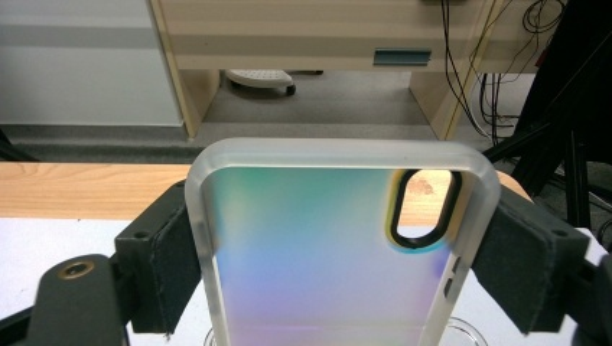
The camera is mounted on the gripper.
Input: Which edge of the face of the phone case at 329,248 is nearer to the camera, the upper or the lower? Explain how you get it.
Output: Normal (right, down, forward): x=0.01, y=0.49, z=-0.87
Result: Upper.
